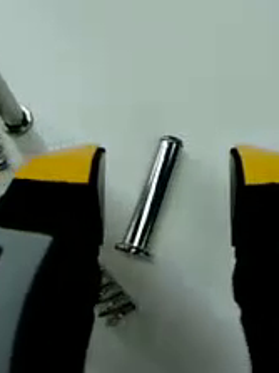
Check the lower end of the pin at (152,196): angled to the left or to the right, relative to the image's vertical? Left.
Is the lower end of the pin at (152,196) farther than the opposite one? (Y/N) N
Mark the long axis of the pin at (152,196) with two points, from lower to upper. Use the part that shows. (131,255) and (173,136)
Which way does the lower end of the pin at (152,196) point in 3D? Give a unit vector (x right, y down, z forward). (-0.33, 0.90, -0.29)
